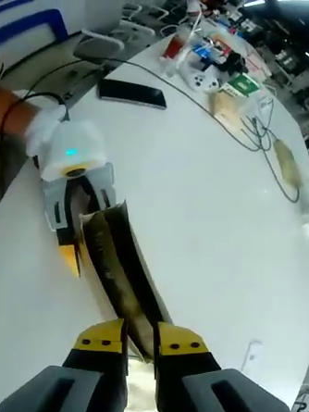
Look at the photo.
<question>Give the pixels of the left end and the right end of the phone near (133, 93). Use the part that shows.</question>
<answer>(97, 86) and (168, 102)</answer>
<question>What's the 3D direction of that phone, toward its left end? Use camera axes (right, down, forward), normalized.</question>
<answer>x=-0.90, y=-0.04, z=-0.44</answer>
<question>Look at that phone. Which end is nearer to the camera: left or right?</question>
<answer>Left.</answer>
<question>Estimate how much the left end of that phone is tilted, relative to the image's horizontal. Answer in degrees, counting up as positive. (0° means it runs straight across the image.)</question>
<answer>12</answer>
